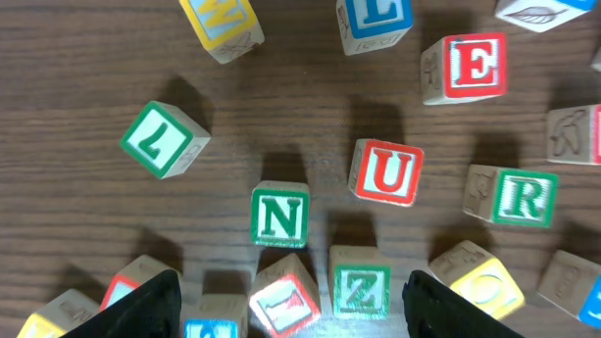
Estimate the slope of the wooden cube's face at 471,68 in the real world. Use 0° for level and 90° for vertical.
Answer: 1°.
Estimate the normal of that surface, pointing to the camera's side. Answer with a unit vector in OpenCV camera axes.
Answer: x=-0.02, y=0.08, z=-1.00
